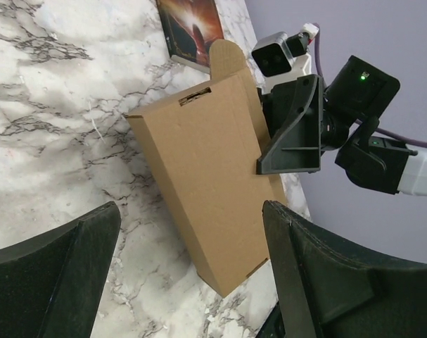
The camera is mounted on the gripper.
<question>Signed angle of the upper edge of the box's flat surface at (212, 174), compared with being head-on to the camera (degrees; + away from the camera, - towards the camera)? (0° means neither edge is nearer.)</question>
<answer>-10</answer>
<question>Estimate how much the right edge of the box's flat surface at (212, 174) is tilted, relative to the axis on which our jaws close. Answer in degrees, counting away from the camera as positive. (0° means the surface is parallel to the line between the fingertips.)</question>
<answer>29</answer>
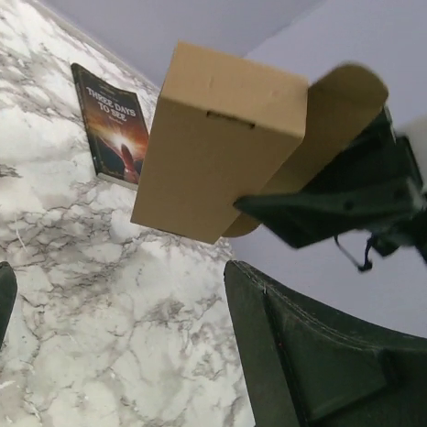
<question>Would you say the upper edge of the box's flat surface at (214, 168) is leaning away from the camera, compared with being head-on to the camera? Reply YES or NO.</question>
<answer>NO</answer>
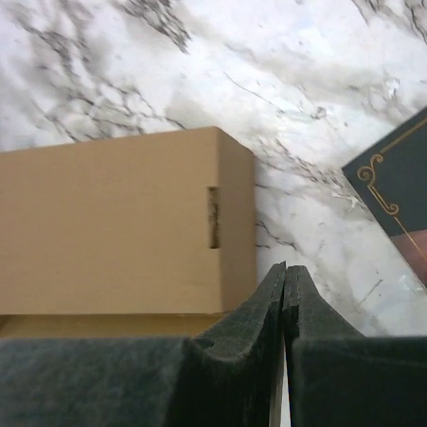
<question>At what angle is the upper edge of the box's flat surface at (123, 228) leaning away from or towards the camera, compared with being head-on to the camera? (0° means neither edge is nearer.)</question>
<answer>Away by 3°</answer>
